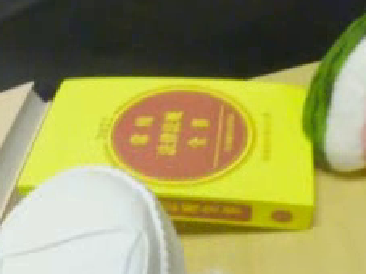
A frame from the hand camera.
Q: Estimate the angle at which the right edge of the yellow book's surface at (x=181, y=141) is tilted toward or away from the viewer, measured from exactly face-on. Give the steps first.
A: Normal (right, down, forward): x=-0.08, y=-0.69, z=-0.72
Result: toward the viewer by 7°
